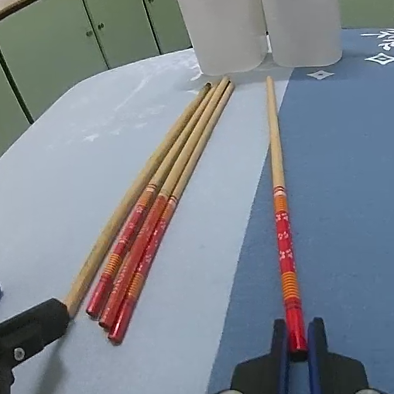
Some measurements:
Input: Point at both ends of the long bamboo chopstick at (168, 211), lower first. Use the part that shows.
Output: (115, 343) and (234, 84)
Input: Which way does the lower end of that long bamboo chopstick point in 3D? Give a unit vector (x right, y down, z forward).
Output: [-0.28, 0.67, -0.68]
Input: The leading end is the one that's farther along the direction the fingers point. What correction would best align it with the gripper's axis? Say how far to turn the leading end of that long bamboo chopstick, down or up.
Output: turn it down by 35 degrees
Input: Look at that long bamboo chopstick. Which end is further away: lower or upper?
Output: upper
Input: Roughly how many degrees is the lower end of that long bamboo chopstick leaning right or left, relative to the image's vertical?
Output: left by 25 degrees
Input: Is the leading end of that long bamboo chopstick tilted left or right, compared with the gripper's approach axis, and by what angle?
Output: right by 7 degrees
